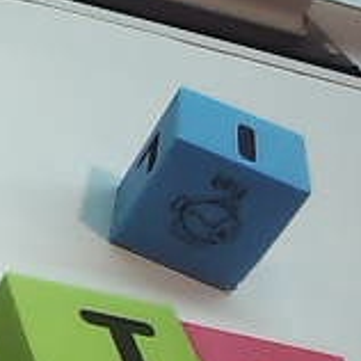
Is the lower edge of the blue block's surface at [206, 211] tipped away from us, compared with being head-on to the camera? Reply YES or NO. YES
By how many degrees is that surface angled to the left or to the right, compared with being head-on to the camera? 0 degrees
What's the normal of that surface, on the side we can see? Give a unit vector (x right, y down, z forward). (-0.02, 0.47, -0.88)
